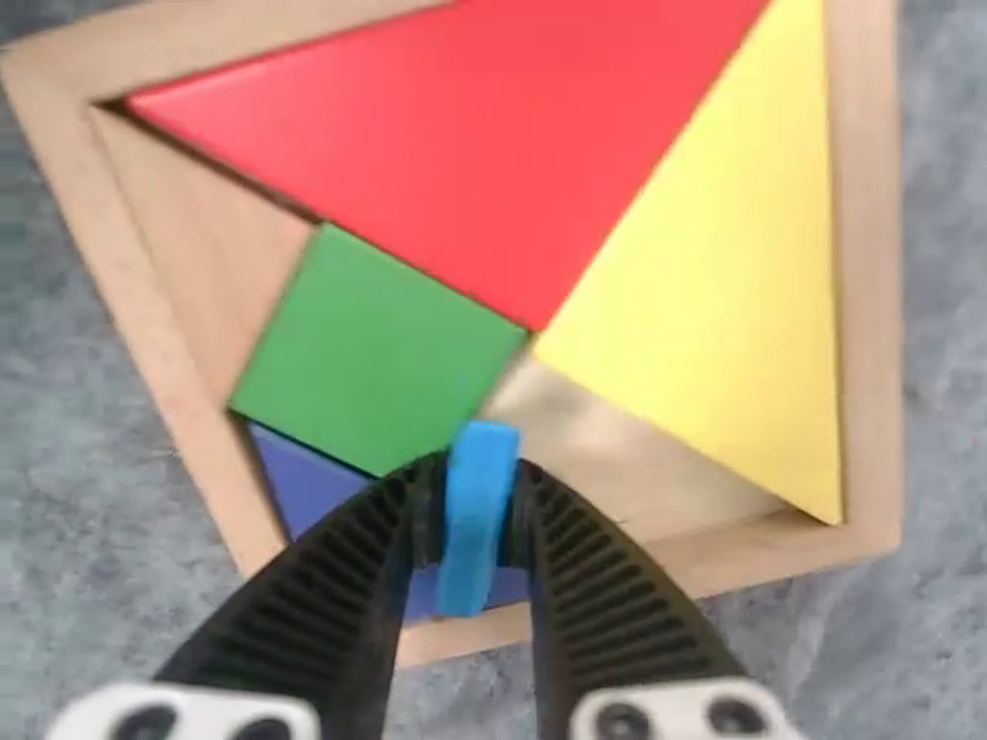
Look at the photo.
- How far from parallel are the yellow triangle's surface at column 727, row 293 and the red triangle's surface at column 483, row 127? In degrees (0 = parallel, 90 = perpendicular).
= 1 degree.
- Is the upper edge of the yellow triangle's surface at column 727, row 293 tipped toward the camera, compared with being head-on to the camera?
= Yes.
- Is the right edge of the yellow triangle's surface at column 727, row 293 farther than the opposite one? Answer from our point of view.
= Yes.
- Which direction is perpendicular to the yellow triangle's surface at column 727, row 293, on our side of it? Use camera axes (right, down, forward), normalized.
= (0.11, 0.35, -0.93)
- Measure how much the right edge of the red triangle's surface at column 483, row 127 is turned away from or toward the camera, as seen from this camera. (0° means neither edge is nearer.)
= 5 degrees away.
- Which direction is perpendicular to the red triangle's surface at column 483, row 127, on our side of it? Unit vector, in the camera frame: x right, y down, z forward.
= (0.10, 0.35, -0.93)
